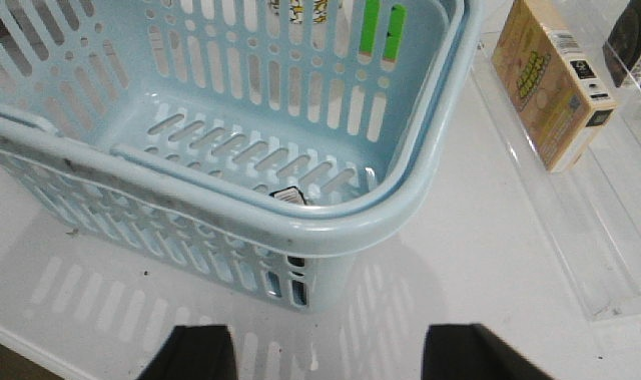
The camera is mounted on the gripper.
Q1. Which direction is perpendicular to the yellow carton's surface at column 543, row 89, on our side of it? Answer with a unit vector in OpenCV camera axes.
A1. x=-0.98, y=0.12, z=-0.15

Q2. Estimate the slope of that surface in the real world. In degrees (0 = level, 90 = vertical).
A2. 89°

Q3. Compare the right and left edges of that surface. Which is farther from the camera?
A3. The left edge

